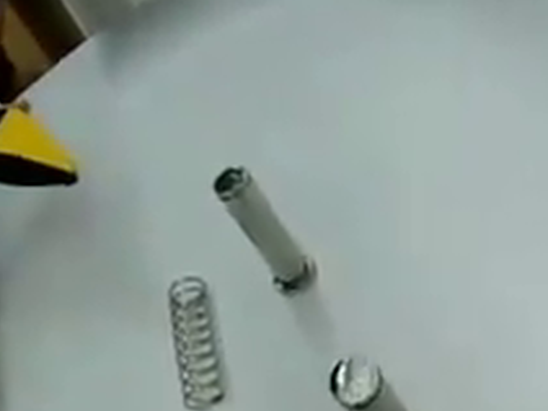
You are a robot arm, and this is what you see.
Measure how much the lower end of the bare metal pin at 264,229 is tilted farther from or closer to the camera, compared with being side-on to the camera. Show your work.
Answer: Ends: lower 305,288; upper 224,170
Axis, upper to lower (right, down, forward): x=0.39, y=0.61, z=0.69
Result: Farther by 46°
